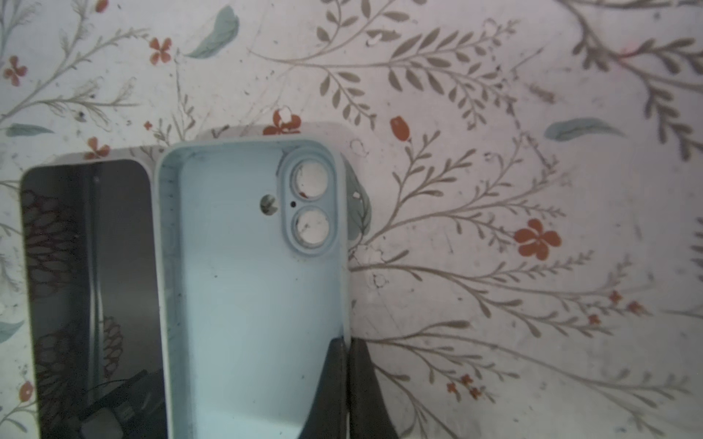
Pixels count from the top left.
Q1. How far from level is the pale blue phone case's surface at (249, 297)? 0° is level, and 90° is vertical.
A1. 3°

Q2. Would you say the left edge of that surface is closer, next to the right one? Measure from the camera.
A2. no

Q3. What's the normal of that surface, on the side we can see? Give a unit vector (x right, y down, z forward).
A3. (-0.19, 0.05, -0.98)

